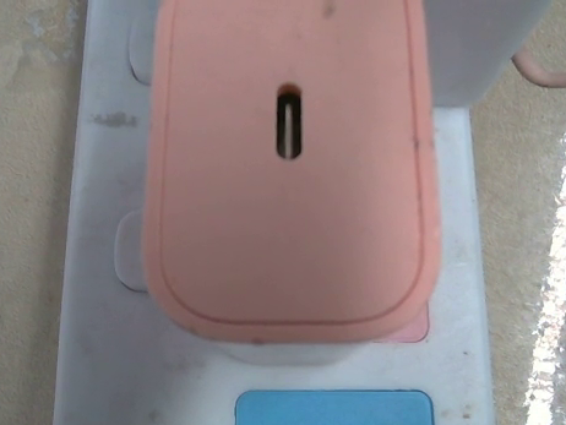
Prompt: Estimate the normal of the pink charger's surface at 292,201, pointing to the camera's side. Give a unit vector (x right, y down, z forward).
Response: [-0.03, -0.35, -0.94]

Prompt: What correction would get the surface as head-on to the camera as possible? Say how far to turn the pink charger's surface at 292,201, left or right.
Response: Turn it 1 deg right.

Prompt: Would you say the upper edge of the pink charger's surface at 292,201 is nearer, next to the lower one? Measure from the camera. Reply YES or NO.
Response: NO

